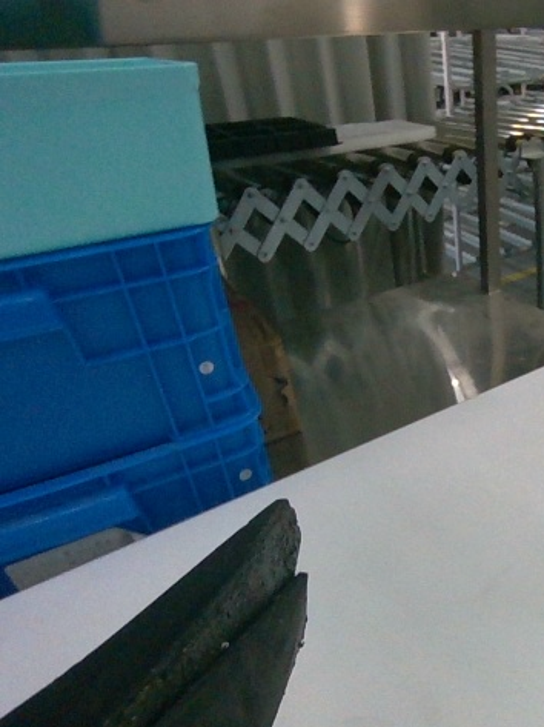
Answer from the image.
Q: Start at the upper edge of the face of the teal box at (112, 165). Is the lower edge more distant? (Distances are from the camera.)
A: yes
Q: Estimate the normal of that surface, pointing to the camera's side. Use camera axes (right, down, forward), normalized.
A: [0.24, 0.40, -0.89]
